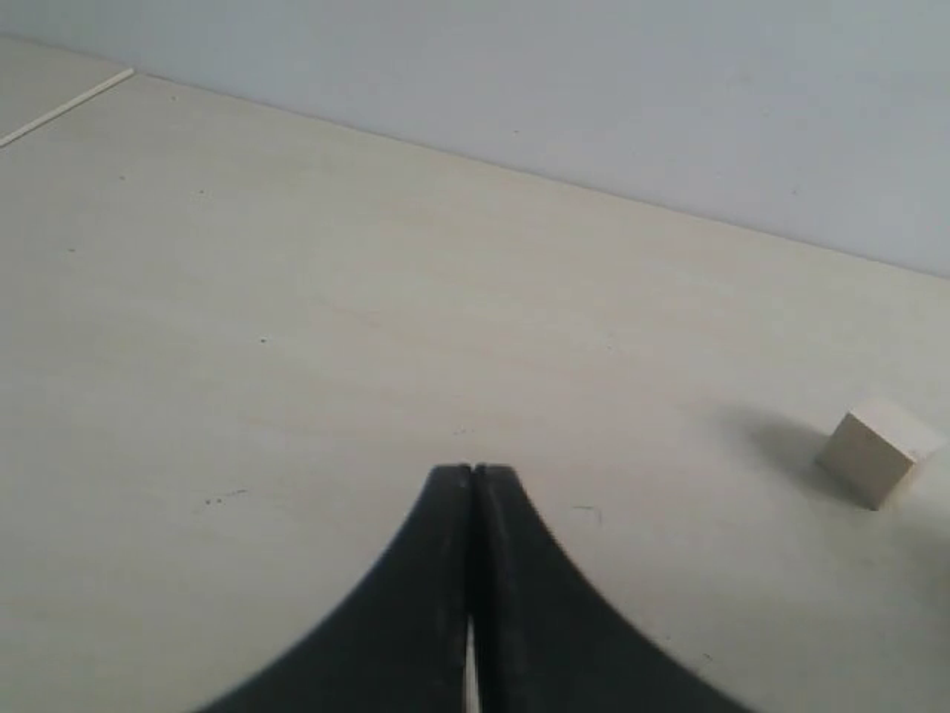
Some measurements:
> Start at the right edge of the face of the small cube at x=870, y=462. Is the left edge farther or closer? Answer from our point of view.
farther
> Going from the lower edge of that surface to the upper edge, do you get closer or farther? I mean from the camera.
closer
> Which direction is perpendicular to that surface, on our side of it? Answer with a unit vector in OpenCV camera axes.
[-0.80, 0.19, -0.57]
